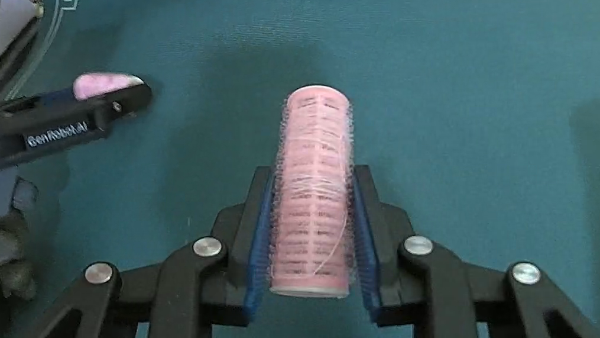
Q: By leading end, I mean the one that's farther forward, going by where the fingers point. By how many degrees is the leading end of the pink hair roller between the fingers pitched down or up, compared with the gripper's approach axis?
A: 37° up
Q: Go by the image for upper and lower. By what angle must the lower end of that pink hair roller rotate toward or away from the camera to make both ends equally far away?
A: turn it 23° away from the camera
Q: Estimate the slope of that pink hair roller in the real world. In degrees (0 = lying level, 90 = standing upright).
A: 6°
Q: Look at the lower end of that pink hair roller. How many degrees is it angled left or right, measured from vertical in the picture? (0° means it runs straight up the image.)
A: 2° left
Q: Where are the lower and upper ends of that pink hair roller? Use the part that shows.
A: (x=309, y=297) and (x=318, y=86)
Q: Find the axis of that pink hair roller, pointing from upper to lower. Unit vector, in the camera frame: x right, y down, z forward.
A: x=-0.05, y=0.91, z=-0.41
